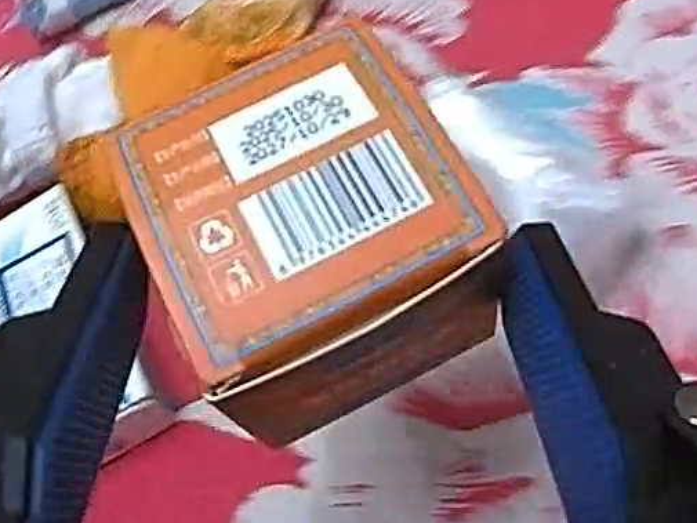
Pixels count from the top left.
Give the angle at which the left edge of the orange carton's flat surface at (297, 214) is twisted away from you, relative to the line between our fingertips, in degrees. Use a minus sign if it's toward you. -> 9
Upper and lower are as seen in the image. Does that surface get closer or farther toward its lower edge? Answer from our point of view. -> closer
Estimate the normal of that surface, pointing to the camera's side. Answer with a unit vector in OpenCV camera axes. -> x=-0.12, y=-0.35, z=-0.93
